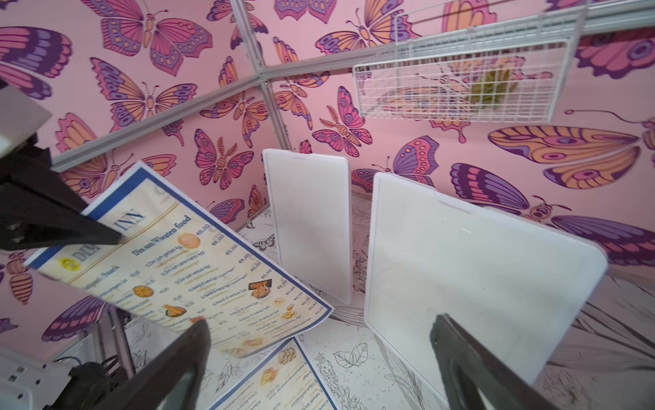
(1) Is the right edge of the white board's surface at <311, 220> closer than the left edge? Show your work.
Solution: Normal (right, down, forward): (-0.61, 0.36, -0.71)
Result: yes
